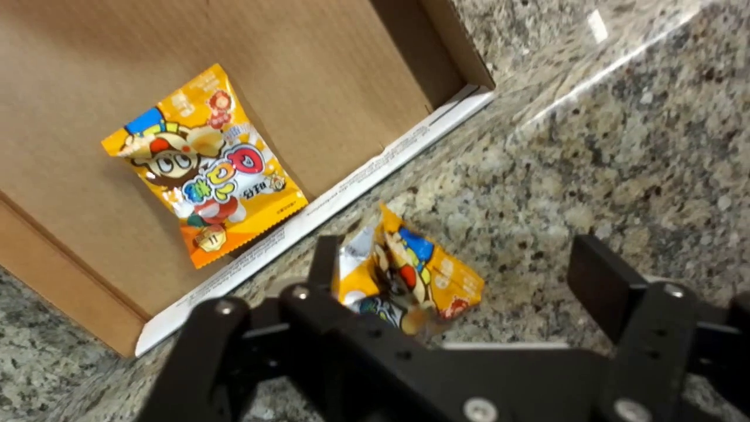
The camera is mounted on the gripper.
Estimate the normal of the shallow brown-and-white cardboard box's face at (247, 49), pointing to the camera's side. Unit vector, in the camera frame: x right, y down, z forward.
(0.19, 0.31, -0.93)
